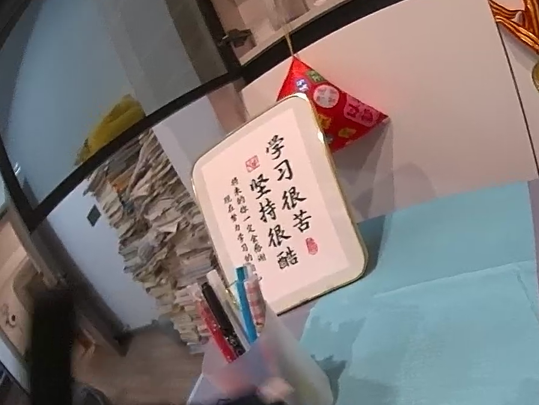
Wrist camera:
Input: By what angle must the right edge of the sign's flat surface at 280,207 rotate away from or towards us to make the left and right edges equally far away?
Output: Turn it 28 degrees away from us.
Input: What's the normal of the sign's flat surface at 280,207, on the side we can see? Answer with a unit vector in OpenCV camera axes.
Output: [-0.49, 0.00, -0.87]
